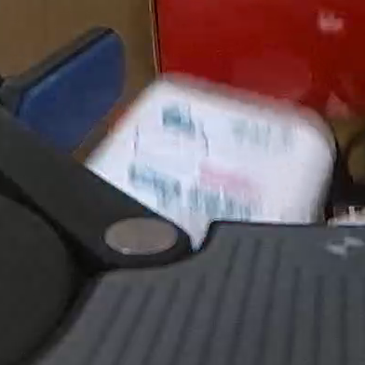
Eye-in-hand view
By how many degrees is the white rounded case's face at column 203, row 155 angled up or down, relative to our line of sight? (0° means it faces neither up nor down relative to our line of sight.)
Up by 43°
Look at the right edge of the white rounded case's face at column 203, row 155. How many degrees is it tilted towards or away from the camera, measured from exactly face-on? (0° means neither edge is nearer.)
Away by 1°
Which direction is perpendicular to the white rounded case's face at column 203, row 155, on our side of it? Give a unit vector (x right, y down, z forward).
[0.00, -0.65, -0.76]
